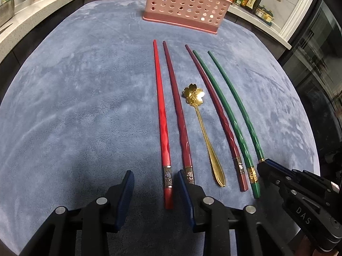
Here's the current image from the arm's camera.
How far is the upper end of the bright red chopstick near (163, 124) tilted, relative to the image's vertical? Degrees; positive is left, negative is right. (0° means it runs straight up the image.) 5
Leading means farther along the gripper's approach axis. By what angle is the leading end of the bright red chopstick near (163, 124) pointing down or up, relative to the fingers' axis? up by 53 degrees
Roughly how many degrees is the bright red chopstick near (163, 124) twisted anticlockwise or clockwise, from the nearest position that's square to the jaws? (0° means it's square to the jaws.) anticlockwise by 4 degrees
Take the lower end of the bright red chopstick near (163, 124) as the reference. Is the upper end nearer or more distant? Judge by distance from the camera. more distant
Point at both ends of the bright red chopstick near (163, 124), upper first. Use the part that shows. (154, 39) and (169, 209)
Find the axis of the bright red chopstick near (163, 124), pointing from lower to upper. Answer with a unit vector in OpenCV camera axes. x=-0.10, y=-0.91, z=0.41
